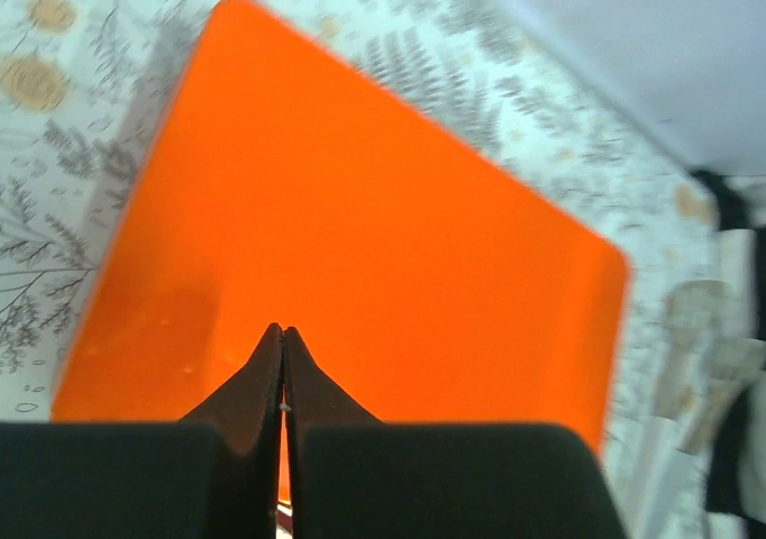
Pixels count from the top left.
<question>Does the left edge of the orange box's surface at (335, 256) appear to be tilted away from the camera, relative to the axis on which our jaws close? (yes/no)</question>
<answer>No</answer>
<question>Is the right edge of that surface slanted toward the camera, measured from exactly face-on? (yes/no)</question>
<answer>No</answer>
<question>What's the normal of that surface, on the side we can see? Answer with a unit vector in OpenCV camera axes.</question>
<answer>x=0.58, y=0.01, z=-0.81</answer>
